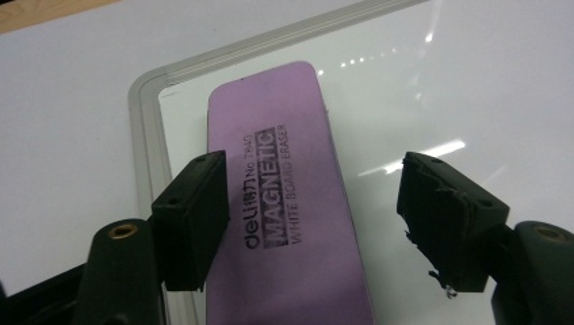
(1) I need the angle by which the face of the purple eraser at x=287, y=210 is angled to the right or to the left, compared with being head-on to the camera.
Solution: 12 degrees to the left
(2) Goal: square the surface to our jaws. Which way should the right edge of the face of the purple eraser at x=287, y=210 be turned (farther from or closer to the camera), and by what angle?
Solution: turn it 12 degrees farther from the camera
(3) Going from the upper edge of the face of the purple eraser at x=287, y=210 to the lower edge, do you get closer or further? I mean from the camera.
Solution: closer
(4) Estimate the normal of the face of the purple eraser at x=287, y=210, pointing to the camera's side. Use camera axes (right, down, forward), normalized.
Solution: x=-0.21, y=-0.48, z=-0.85
